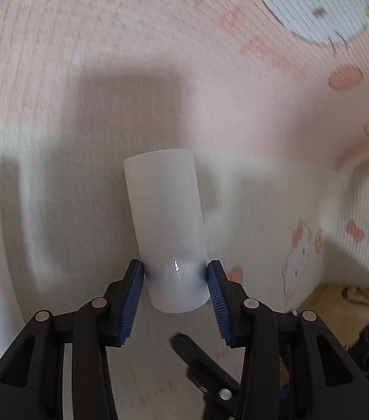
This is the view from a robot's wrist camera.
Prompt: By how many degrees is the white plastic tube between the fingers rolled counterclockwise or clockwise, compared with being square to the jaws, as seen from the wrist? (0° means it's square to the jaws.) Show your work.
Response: Ends: upper (159, 150); lower (180, 313)
Axis, lower to upper (right, down, forward): [-0.11, -0.98, -0.13]
Fingers: [-0.04, -0.24, 0.97]
Result: 7° counterclockwise

